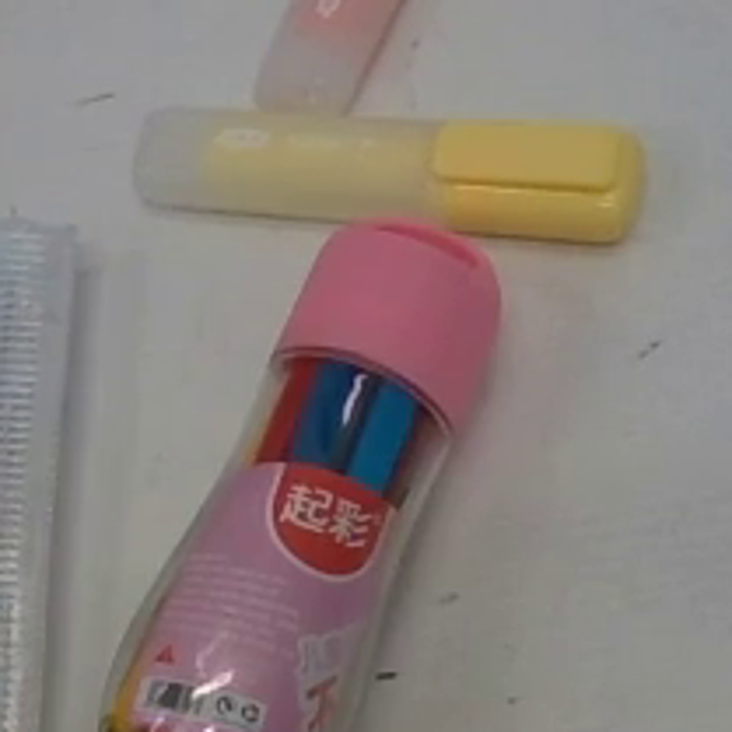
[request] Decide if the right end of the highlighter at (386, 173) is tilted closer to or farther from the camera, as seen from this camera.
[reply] closer
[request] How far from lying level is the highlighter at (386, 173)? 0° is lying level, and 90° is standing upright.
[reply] 8°
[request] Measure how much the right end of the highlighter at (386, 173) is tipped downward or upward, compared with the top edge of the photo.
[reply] 3° down
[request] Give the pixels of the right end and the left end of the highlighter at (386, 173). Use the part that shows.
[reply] (643, 189) and (134, 159)
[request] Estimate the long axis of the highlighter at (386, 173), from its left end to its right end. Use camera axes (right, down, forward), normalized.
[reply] (0.91, 0.12, -0.39)
